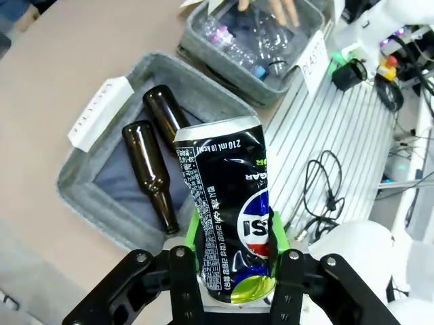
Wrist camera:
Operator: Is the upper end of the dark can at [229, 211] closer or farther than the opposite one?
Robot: Closer
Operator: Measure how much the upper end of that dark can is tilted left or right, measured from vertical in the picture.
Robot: 7 degrees left
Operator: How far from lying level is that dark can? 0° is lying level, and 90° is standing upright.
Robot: 21 degrees
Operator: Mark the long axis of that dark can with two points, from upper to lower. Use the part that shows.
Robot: [218, 119] and [239, 303]
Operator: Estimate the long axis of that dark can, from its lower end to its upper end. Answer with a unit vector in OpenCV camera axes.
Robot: x=-0.12, y=-0.95, z=-0.30
